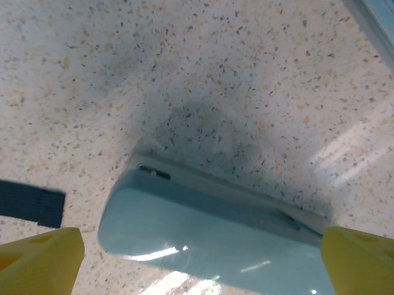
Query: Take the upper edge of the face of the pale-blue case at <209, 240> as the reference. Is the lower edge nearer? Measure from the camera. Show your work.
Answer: Normal (right, down, forward): [0.06, 0.16, -0.98]
Result: no
